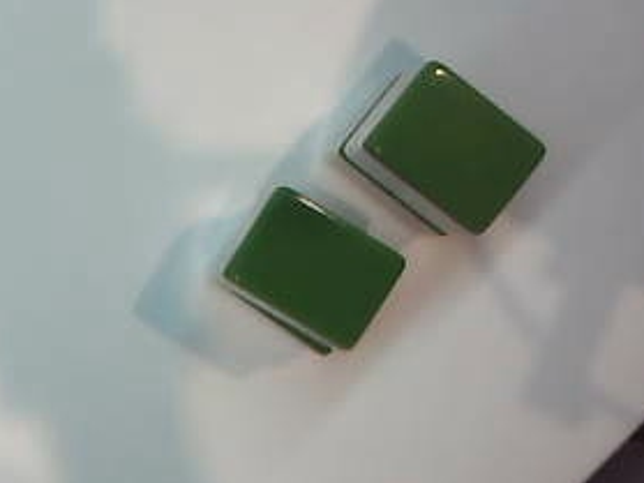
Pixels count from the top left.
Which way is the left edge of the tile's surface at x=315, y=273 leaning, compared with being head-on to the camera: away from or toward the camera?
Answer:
toward
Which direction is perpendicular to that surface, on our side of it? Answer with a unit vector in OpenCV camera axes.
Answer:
[0.29, -0.03, -0.96]
